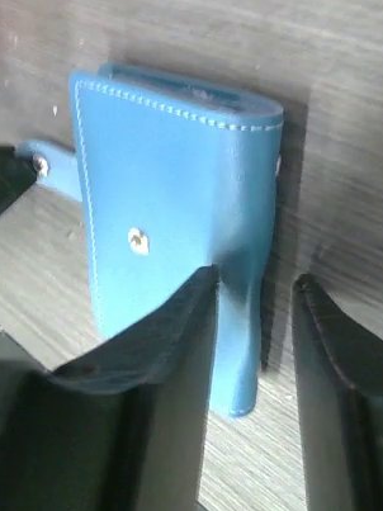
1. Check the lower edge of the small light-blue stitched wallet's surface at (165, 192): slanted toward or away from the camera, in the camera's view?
Away.
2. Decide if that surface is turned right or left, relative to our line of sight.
Left.
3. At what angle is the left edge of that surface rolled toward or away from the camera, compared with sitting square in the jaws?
Away by 34 degrees.
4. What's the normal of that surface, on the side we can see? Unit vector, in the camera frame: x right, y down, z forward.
[-0.66, 0.42, -0.62]
